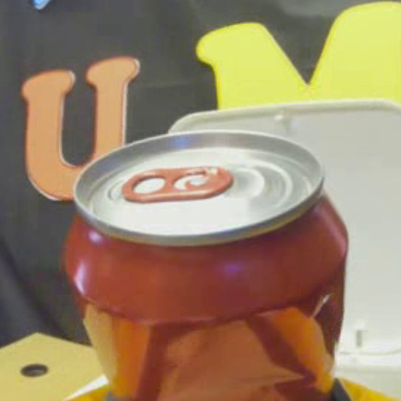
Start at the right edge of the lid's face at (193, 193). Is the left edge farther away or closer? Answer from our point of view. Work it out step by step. Normal (right, down, forward): x=-0.09, y=-0.84, z=-0.53
Result: farther away
